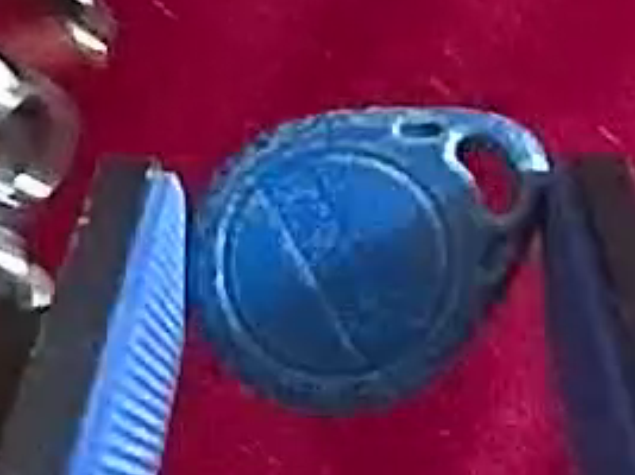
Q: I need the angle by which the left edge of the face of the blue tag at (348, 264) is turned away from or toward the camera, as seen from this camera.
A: Toward by 1 degree.
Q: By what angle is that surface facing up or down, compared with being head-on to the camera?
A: Up by 1 degree.
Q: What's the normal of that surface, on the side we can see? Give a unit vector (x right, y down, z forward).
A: (0.00, -0.04, -1.00)
